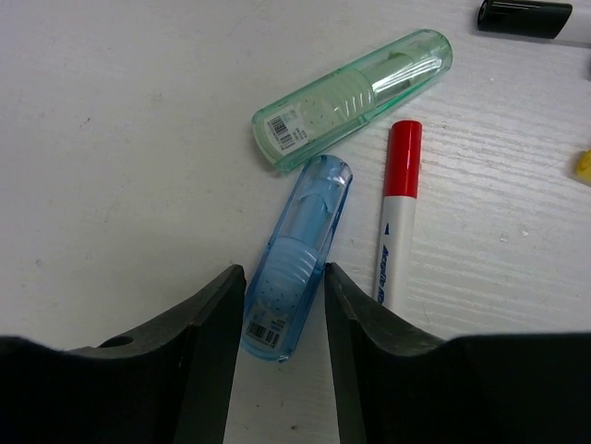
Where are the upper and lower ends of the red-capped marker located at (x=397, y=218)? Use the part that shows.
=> (x=406, y=120) and (x=388, y=314)
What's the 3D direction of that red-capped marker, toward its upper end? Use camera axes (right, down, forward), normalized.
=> [0.08, -1.00, -0.06]
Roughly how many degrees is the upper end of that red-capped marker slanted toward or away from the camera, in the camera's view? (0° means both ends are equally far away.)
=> Toward the camera by 2°
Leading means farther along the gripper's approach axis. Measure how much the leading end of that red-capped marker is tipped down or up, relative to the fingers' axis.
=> Up by 44°
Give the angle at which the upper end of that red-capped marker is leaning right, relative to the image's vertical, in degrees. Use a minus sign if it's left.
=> 5
